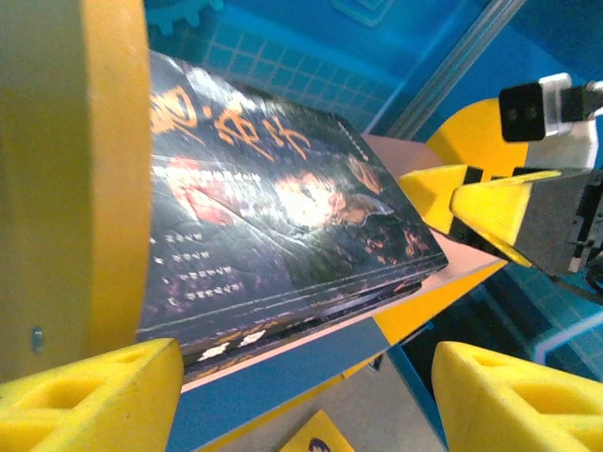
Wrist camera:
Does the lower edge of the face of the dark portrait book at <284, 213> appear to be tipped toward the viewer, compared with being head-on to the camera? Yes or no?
yes
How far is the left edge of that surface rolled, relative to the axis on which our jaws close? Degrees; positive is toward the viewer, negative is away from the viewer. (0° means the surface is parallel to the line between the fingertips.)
35
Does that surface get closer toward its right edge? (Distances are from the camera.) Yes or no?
no
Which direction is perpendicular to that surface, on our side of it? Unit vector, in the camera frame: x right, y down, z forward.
(0.55, -0.53, -0.64)
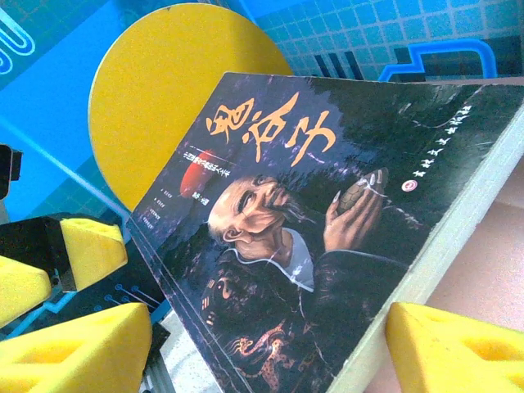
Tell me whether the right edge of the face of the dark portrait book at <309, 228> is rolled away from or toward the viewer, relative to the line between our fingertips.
toward
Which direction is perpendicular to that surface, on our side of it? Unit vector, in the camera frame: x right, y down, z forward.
(-0.59, -0.55, -0.59)
